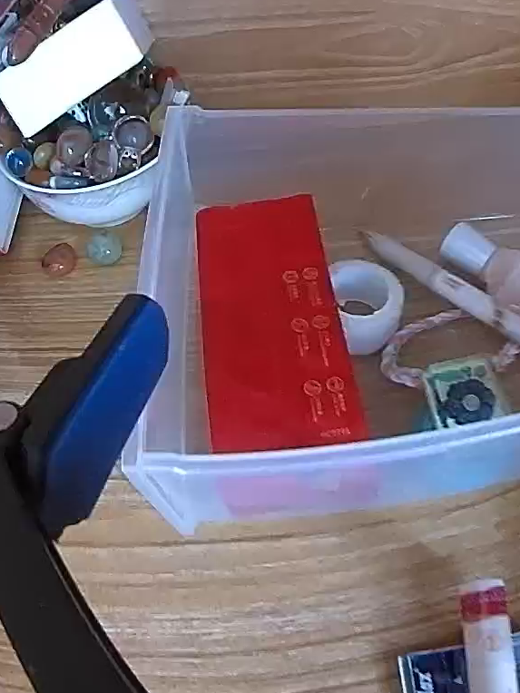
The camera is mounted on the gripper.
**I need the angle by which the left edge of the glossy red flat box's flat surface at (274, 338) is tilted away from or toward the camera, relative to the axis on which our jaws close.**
3 deg toward the camera

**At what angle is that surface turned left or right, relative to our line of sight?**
6 deg left

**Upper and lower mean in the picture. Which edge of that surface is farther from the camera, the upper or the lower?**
the upper edge

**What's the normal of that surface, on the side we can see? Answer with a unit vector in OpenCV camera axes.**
x=-0.11, y=-0.48, z=-0.87

